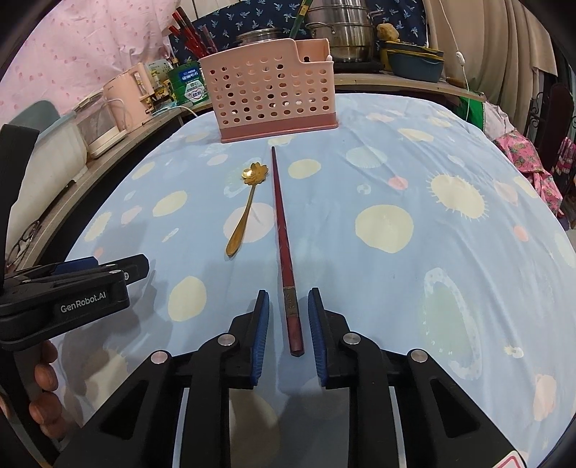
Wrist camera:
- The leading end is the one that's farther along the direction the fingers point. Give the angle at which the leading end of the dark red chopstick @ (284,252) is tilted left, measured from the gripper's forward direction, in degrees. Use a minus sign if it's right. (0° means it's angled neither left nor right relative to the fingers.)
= 7
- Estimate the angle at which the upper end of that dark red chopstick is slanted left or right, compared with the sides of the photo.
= Left by 7 degrees.
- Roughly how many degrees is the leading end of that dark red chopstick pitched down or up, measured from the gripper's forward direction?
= Up by 32 degrees.
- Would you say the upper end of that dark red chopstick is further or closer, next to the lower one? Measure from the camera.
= Further.
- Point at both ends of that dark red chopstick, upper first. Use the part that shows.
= (272,146) and (298,357)
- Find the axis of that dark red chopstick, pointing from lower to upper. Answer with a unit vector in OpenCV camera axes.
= x=-0.10, y=-0.70, z=0.71
